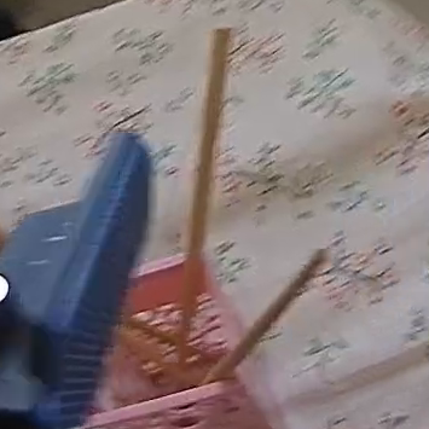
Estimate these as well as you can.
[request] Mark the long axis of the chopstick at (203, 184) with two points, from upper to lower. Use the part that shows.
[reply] (223, 27) and (185, 339)
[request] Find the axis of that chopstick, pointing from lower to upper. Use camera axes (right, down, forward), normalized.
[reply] (0.12, -0.93, -0.35)
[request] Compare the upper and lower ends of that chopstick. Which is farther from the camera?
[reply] lower
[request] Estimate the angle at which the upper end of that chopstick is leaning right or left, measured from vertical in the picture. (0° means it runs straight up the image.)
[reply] 7 deg right
